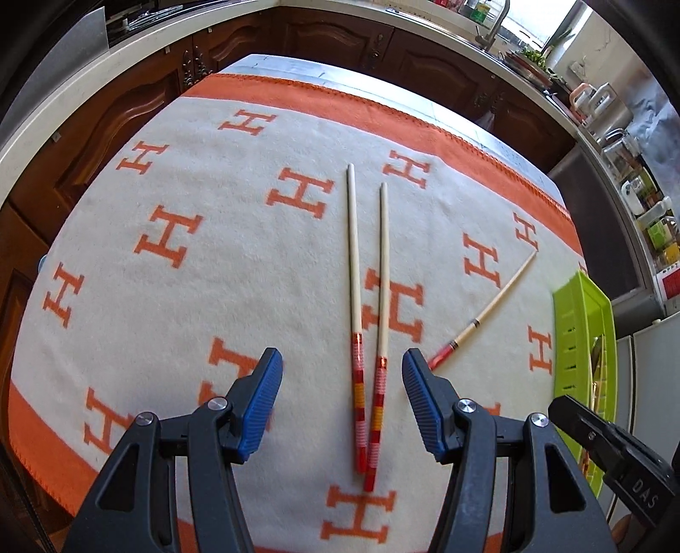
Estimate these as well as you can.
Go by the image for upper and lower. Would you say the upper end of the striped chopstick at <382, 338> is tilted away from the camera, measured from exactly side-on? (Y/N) Y
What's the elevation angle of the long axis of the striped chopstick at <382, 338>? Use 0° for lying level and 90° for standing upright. 0°.
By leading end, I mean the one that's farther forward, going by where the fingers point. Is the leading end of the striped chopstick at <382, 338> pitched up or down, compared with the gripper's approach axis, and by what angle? Up by 52°.
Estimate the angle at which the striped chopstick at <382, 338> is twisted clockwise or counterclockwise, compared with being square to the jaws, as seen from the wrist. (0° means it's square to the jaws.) Clockwise by 6°.
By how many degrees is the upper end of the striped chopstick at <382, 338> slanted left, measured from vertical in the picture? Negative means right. -3
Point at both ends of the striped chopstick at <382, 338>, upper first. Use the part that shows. <384, 182> and <369, 492>
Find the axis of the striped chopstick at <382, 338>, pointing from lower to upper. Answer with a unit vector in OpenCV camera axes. [0.09, -0.90, 0.43]
